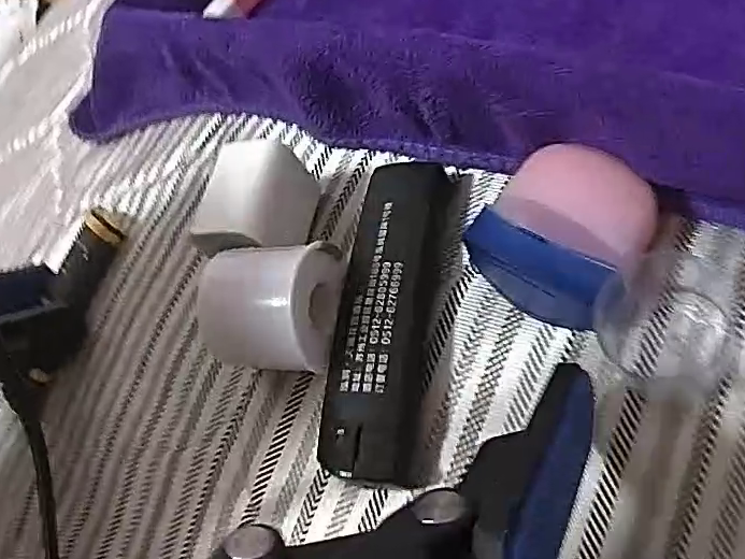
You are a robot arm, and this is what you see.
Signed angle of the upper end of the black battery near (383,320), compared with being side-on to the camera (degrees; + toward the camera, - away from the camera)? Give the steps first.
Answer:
Ends: upper (418,160); lower (360,481)
Axis, lower to upper (right, down, forward): x=0.21, y=-0.89, z=0.41
Result: -23
